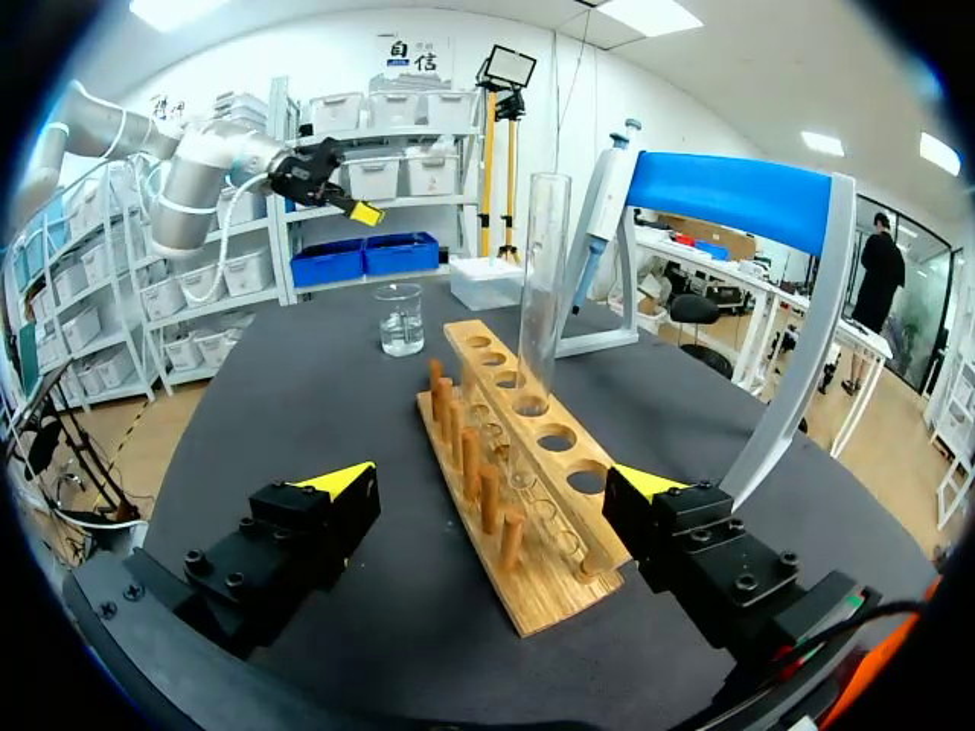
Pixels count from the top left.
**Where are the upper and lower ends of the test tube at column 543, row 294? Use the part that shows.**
column 551, row 173 and column 529, row 415

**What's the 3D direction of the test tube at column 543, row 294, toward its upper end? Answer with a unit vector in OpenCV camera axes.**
(0.02, -0.84, -0.54)

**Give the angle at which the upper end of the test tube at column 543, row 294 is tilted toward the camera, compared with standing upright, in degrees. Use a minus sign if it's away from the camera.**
2

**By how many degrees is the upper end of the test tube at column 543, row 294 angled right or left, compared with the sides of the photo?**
5 degrees right

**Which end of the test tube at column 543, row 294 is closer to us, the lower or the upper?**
the upper end

